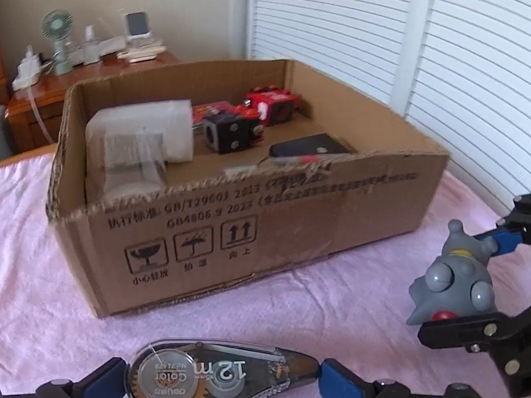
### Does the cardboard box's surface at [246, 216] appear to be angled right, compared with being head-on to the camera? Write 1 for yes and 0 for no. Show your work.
Normal (right, down, forward): (0.43, 0.56, -0.71)
Result: 1

